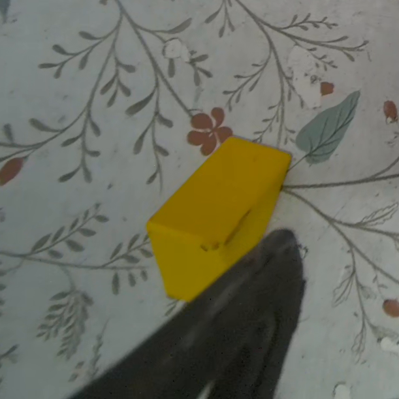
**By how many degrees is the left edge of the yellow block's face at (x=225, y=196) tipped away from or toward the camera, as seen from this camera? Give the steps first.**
Normal (right, down, forward): (-0.21, -0.64, -0.74)
Result: away by 14 degrees

